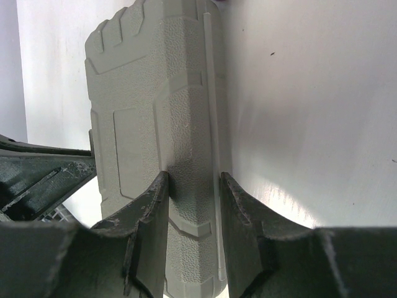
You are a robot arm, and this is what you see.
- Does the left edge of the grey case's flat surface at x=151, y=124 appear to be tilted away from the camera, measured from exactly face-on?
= yep
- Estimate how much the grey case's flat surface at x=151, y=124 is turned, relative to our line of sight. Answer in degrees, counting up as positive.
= -6
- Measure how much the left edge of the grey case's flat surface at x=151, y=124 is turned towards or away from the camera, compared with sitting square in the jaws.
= away by 43°
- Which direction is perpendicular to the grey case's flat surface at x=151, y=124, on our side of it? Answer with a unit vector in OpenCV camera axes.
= (-0.68, 0.13, -0.72)
